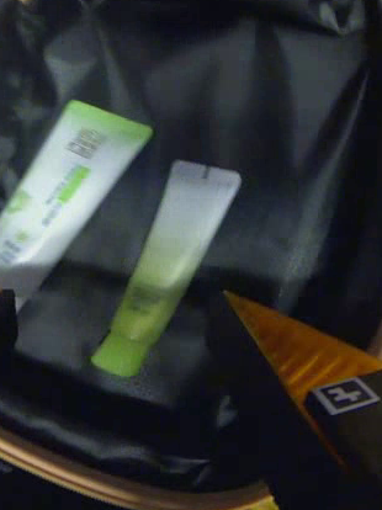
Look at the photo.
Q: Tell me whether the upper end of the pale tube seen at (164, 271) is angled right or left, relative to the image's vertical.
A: right
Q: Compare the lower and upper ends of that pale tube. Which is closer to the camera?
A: upper
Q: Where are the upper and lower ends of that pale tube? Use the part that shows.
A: (209, 164) and (110, 375)
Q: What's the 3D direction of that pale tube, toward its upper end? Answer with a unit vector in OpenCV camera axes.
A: (0.36, -0.92, -0.16)
